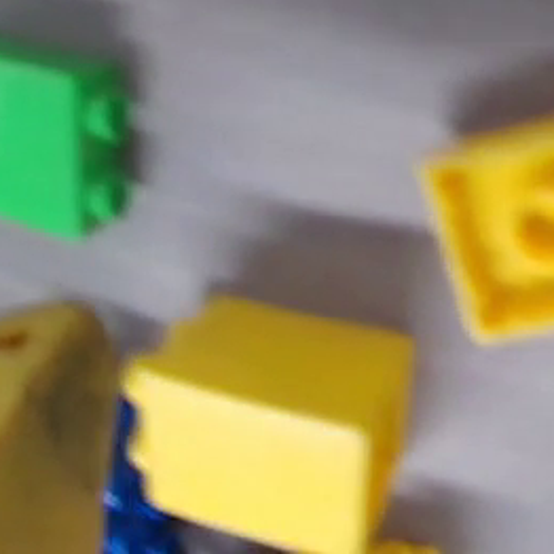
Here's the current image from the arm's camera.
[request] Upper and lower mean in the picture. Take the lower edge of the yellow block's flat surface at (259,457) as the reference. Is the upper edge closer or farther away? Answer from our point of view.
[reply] closer
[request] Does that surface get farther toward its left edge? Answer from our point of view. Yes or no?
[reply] yes
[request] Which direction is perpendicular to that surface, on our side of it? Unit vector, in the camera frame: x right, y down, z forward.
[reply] x=-0.35, y=0.43, z=-0.83
